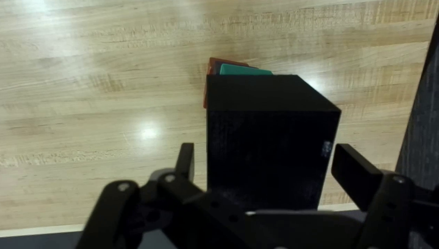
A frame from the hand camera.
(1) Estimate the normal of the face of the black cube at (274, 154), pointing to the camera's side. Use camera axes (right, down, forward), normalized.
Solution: x=-0.01, y=0.44, z=-0.90
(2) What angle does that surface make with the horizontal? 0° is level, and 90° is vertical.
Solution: 1 deg
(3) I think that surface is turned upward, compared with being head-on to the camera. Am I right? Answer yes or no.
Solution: no
